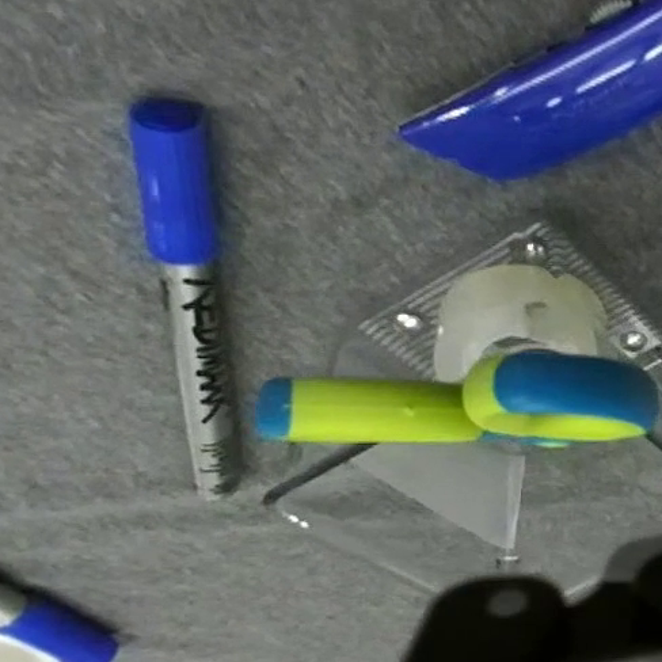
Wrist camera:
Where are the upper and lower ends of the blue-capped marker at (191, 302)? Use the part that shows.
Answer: (163, 98) and (218, 497)
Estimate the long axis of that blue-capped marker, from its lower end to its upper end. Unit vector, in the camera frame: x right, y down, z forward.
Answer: (0.00, -0.69, -0.72)
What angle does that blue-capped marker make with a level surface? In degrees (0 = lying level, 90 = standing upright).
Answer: 0 deg
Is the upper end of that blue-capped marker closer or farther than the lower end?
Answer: Closer
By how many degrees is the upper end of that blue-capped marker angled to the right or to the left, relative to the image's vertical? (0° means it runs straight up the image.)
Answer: To the left by 8 deg
